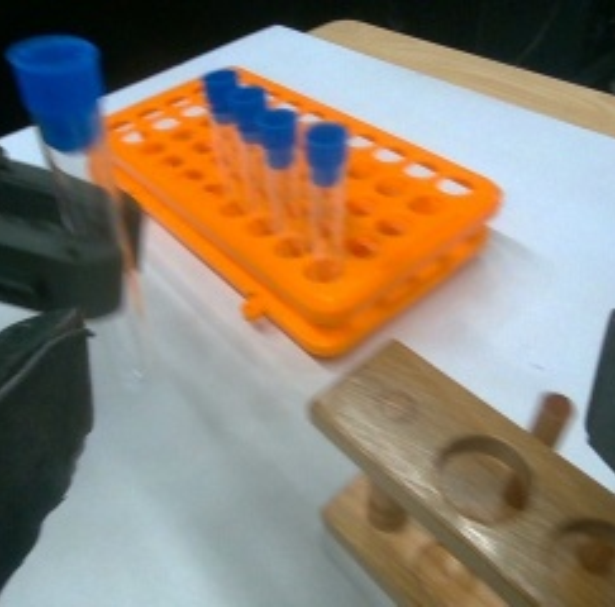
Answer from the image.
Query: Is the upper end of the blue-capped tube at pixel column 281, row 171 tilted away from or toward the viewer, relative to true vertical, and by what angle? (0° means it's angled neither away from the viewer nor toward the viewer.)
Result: 7° toward.
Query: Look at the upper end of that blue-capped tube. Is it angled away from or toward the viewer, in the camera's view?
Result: Toward.
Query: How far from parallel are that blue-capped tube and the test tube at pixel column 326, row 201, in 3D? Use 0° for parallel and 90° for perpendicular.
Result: 2°.
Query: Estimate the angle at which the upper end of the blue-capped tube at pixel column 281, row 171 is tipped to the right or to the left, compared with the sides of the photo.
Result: 5° left.
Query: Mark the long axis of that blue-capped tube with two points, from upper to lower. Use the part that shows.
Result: column 275, row 109 and column 285, row 231
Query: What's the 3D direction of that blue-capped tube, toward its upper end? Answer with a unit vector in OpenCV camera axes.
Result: x=-0.03, y=-0.61, z=-0.79
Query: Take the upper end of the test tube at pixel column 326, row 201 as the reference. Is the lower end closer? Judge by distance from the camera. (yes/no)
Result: No.
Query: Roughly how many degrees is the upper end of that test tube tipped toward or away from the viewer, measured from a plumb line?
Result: 4° toward.
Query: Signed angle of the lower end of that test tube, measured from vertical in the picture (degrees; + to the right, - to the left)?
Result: 1
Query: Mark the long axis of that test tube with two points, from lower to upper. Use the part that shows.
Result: column 327, row 277 and column 326, row 122
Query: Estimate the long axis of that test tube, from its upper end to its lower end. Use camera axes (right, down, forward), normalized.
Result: x=0.03, y=0.64, z=0.77
